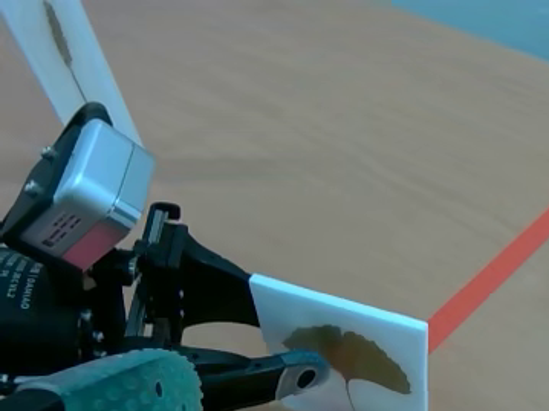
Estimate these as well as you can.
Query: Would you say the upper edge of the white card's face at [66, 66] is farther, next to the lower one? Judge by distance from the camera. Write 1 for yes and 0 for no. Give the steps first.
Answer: Normal (right, down, forward): x=0.53, y=0.41, z=-0.74
Result: 0
